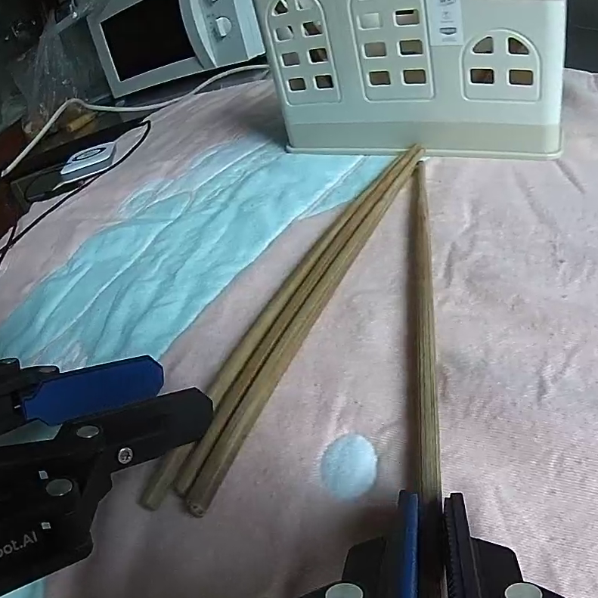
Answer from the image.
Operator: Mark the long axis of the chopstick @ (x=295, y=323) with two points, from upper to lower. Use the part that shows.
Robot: (x=420, y=147) and (x=189, y=512)
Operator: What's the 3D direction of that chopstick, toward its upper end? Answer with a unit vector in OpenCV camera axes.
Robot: [0.45, -0.68, 0.58]
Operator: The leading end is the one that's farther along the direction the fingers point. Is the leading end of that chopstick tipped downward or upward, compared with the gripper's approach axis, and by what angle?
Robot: upward by 41°
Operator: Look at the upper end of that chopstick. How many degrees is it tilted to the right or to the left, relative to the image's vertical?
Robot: to the right by 32°
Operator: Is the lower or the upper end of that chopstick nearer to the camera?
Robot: the lower end
